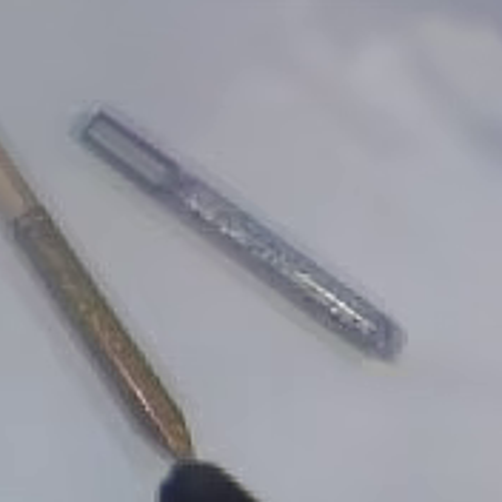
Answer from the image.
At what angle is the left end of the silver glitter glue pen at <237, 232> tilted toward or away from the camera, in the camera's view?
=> toward by 12°
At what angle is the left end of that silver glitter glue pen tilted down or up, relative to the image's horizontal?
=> up by 36°
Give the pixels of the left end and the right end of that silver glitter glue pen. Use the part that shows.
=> <86, 120> and <400, 352>
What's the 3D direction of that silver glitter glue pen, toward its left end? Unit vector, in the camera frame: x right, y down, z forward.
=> [-0.78, -0.60, -0.21]
